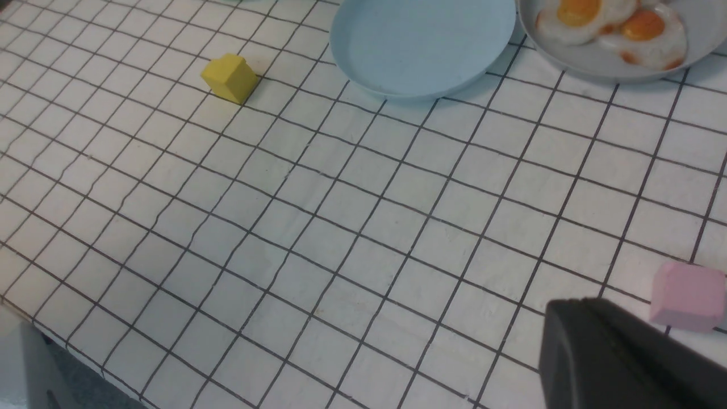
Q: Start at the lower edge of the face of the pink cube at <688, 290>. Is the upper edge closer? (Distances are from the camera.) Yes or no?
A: No.
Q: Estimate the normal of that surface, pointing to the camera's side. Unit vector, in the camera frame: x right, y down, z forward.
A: x=-0.33, y=-0.45, z=-0.83
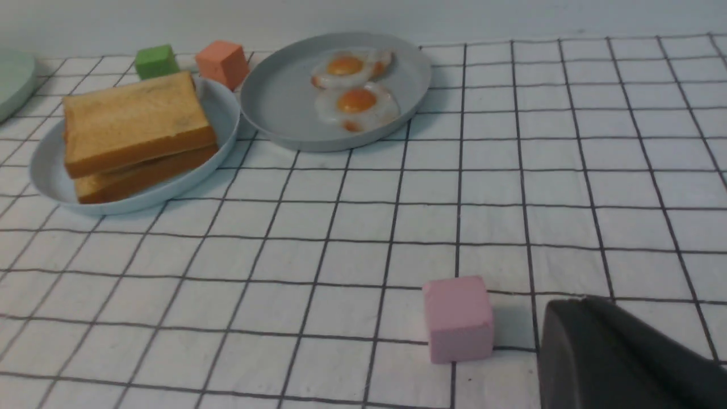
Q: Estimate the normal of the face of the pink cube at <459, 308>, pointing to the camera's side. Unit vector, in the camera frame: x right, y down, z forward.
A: x=-0.19, y=-0.70, z=-0.69
